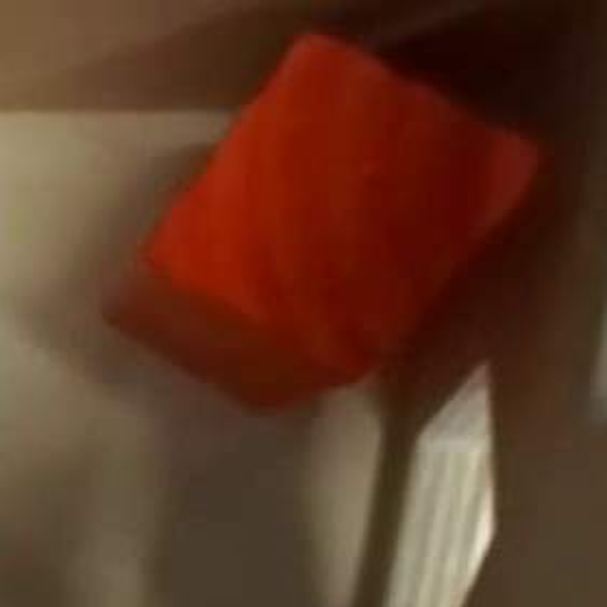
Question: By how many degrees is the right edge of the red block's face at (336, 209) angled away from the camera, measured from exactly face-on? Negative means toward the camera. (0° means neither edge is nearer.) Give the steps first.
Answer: Normal (right, down, forward): (0.03, 0.07, -1.00)
Result: 2

